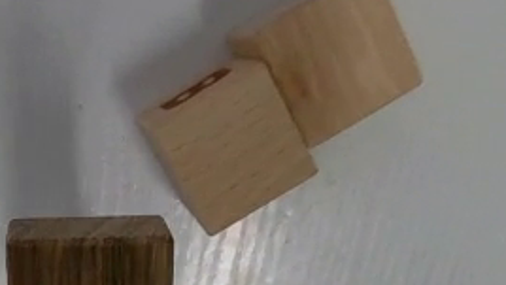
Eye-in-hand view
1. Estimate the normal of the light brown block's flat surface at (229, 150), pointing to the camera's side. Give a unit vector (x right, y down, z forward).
x=0.23, y=0.15, z=-0.96
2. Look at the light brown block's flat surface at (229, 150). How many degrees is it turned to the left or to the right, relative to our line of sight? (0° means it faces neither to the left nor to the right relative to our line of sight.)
To the right by 12°.
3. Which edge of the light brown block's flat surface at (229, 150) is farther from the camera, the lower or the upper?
The lower edge.
